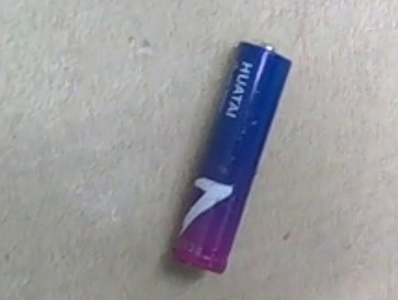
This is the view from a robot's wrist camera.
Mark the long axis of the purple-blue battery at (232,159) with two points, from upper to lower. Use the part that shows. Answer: (266,45) and (199,268)
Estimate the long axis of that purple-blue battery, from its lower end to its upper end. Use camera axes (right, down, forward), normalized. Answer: x=0.30, y=-0.95, z=0.00
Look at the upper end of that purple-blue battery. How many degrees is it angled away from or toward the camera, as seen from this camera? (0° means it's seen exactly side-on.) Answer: 0°
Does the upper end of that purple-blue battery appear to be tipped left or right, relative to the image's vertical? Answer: right
